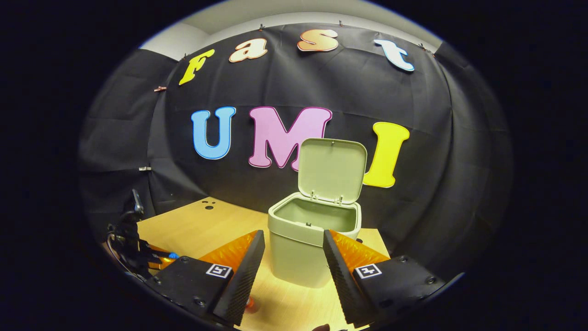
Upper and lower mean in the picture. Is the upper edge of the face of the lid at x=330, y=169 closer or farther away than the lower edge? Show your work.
Normal (right, down, forward): x=-0.43, y=0.19, z=-0.88
Result: Closer

